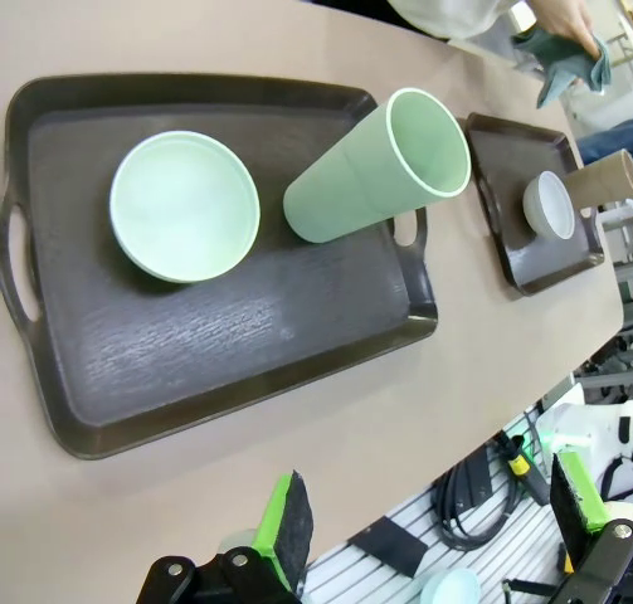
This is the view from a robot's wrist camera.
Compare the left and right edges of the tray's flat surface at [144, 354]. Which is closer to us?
left
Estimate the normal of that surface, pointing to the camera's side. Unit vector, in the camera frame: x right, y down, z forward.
(0.54, -0.18, -0.83)
